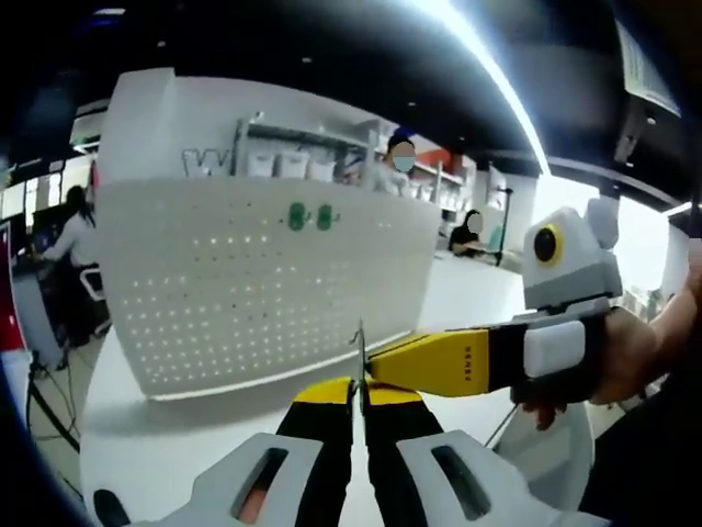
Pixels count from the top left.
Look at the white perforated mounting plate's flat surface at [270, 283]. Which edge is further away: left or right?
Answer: right
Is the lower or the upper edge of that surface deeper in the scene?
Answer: lower
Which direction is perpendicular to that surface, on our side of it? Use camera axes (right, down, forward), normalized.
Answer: x=0.58, y=0.29, z=-0.76
